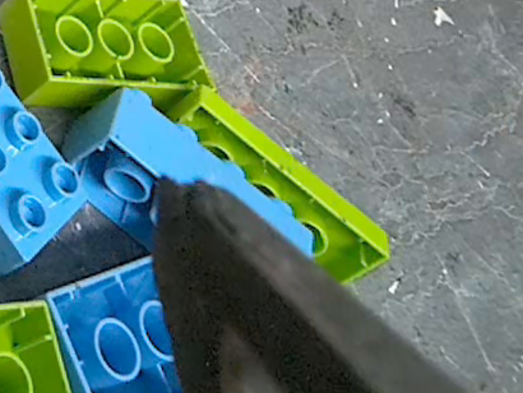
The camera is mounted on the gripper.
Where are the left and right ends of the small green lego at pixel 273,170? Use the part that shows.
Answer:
180,88 and 381,266
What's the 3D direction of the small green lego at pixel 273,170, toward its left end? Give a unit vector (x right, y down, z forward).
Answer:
(-0.72, -0.61, -0.33)
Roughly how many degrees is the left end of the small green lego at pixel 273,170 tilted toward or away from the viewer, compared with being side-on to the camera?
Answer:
19 deg toward
